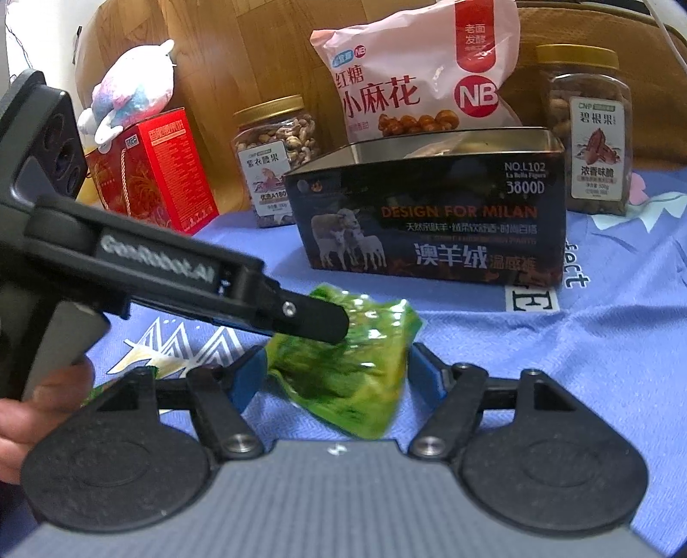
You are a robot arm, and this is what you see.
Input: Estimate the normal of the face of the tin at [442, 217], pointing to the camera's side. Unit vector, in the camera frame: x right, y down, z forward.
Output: x=-0.49, y=0.54, z=-0.68
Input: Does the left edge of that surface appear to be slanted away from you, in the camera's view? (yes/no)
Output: Yes.
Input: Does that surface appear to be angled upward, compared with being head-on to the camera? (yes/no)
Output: No.
